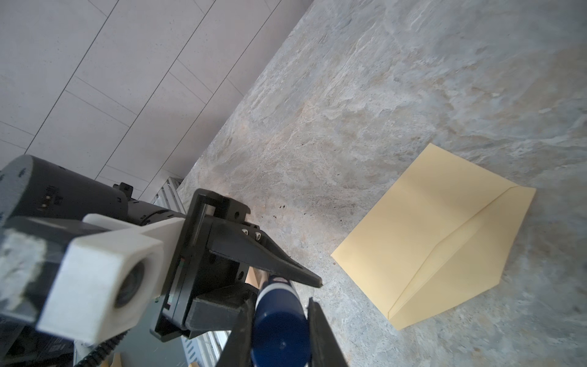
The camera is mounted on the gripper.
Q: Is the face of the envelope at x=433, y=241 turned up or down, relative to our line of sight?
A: up
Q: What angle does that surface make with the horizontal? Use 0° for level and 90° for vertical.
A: 0 deg
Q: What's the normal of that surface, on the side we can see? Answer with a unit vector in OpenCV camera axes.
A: (-0.47, -0.37, -0.80)
